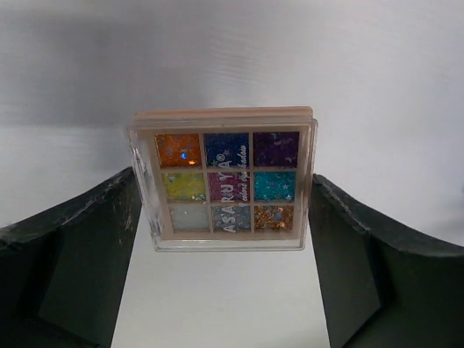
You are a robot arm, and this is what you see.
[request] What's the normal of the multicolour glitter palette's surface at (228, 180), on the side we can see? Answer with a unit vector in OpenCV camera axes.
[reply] [0.01, 0.63, -0.78]
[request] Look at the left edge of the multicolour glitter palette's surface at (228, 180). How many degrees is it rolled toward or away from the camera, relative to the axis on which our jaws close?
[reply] 2 deg toward
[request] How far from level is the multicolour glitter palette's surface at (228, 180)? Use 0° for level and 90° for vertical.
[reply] 24 deg
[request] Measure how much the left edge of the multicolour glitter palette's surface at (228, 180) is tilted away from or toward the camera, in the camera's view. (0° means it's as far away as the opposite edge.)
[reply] 0 deg
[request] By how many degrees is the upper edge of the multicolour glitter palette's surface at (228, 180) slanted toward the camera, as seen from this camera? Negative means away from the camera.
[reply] 40
